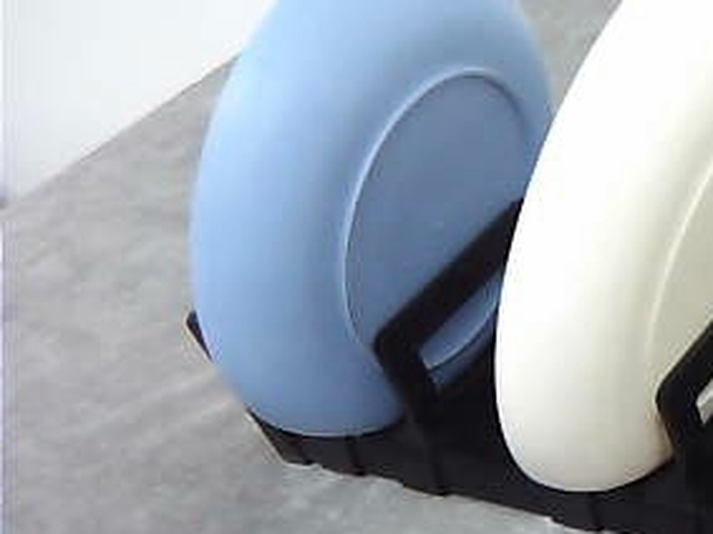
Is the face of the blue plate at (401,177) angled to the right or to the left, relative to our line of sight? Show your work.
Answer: Normal (right, down, forward): x=0.73, y=0.35, z=-0.59
Result: to the right
